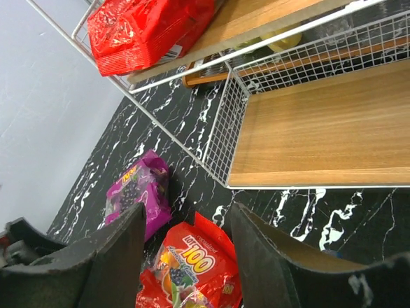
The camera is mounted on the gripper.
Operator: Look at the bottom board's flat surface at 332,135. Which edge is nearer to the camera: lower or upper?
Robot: lower
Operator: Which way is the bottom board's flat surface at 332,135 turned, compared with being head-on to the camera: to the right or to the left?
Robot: left
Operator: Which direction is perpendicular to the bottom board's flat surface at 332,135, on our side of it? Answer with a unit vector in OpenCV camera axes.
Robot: [-0.54, -0.51, -0.67]
